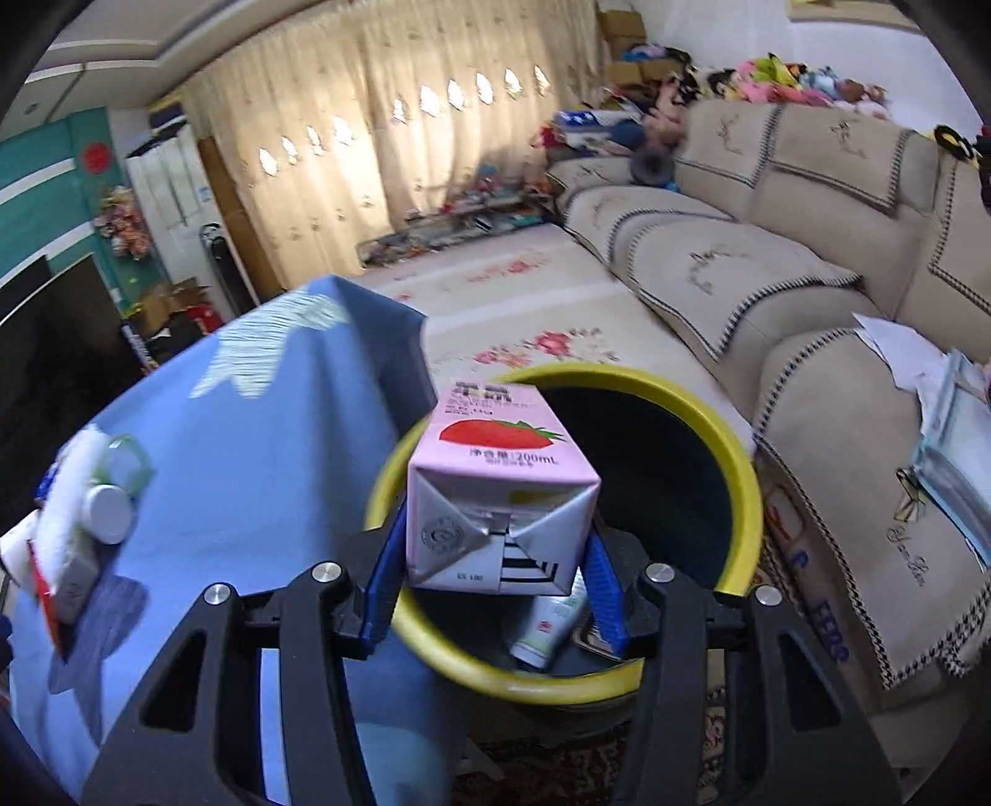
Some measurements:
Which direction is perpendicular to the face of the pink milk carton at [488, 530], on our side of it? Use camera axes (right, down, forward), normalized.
[0.04, 0.14, -0.99]
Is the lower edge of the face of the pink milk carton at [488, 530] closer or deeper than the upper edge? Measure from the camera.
Deeper
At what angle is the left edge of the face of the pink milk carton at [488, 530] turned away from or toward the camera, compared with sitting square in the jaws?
2 degrees toward
